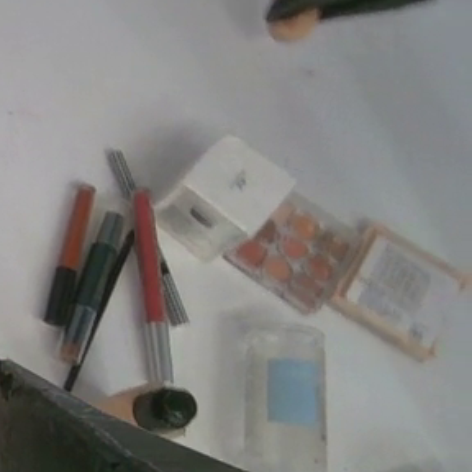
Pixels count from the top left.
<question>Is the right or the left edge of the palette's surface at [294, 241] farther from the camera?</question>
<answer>right</answer>
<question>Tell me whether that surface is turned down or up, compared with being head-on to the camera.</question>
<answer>up</answer>
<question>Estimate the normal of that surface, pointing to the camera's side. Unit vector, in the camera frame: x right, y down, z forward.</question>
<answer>(0.53, -0.39, -0.75)</answer>
